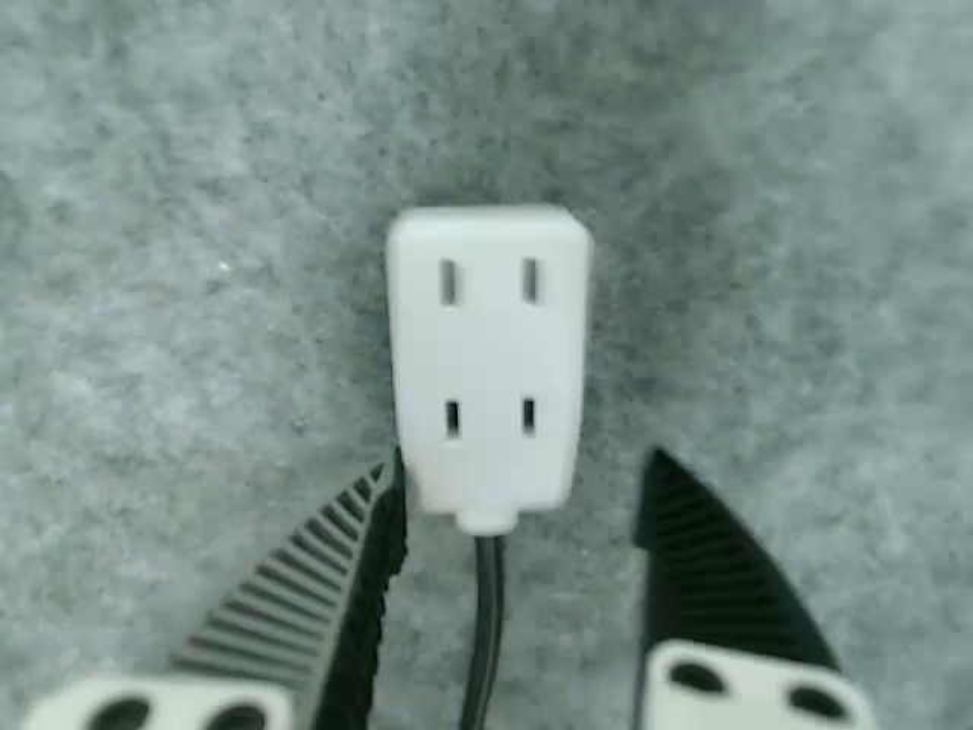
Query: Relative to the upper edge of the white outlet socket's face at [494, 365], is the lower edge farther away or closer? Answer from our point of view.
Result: farther away
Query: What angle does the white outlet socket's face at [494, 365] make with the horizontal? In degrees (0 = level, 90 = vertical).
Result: 6°
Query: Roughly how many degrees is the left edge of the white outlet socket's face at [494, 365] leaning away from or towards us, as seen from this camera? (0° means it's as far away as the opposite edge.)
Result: towards us by 2°
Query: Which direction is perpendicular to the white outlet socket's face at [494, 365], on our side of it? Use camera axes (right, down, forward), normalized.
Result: (0.01, 0.34, -0.94)
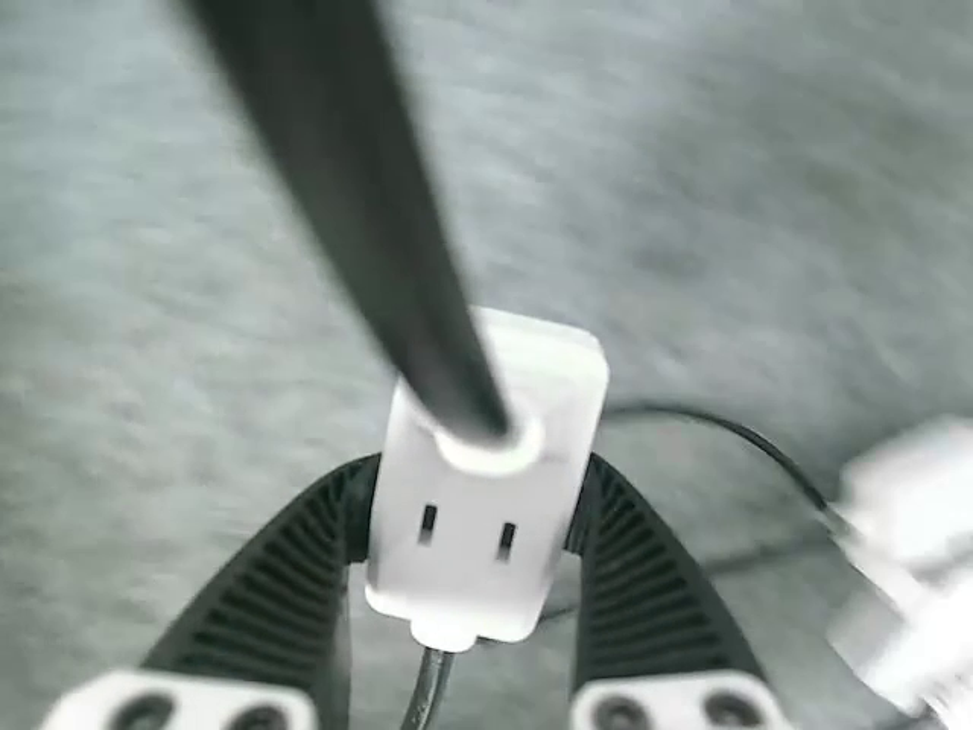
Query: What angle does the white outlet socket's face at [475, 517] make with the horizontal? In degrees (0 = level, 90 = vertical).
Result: 6°
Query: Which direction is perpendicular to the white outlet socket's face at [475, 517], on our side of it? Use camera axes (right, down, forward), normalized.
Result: (0.01, 0.17, -0.99)
